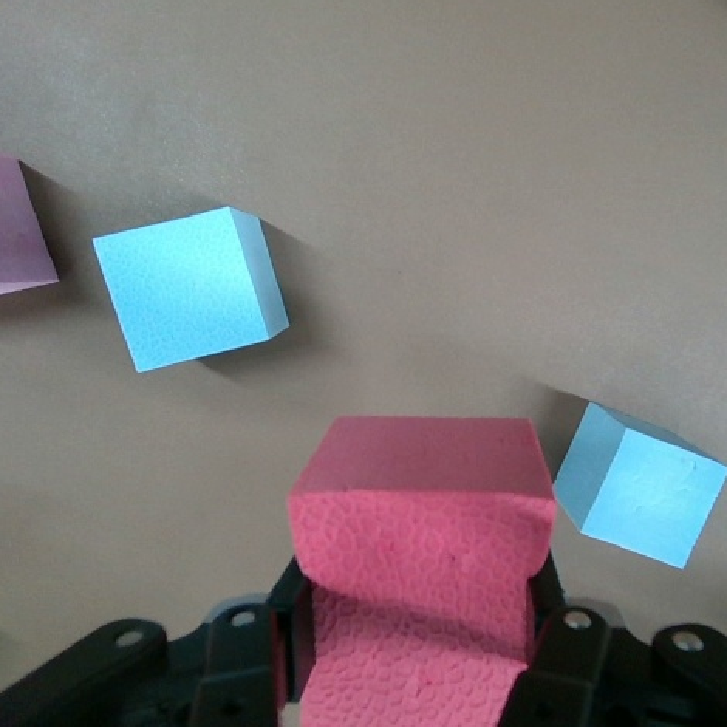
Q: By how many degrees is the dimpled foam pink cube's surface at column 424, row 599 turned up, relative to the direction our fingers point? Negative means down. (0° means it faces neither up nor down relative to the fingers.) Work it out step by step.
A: Normal (right, down, forward): (-0.14, 0.22, -0.97)
Fingers: (0.16, -0.09, 0.98)
Result: -7
